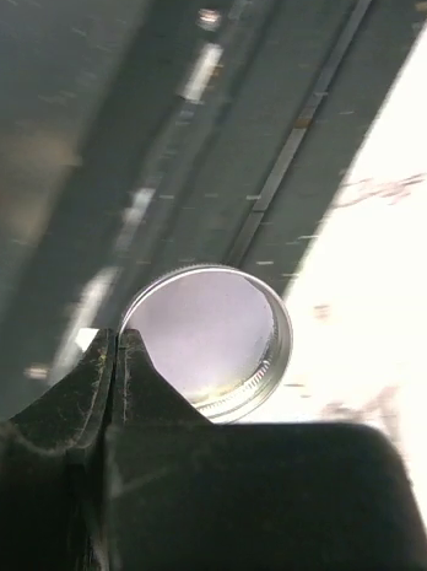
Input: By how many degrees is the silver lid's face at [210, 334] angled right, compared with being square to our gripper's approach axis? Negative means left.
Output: 3
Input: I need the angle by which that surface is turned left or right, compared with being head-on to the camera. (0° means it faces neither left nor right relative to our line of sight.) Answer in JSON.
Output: {"direction": "right", "degrees": 11}
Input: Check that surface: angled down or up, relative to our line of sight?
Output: down
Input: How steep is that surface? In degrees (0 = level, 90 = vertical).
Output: 37°
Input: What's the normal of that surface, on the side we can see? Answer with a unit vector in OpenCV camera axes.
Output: x=0.19, y=0.30, z=-0.94
